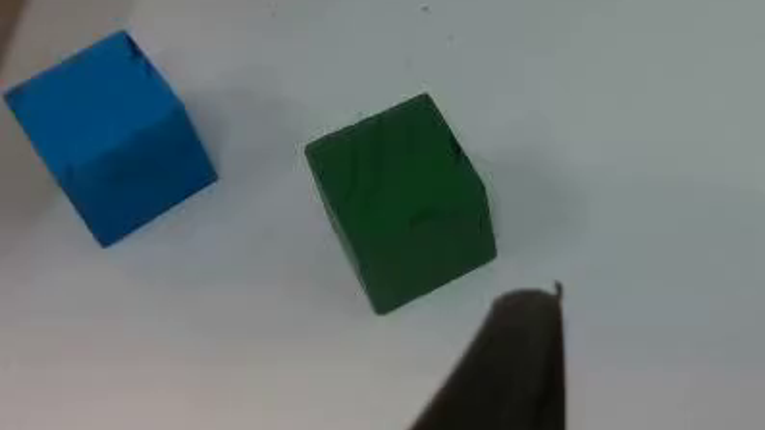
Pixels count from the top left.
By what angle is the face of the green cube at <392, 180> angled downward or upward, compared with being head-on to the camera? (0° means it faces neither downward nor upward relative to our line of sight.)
Upward by 34°

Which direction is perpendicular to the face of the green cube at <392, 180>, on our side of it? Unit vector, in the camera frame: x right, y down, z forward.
[-0.18, -0.52, -0.83]

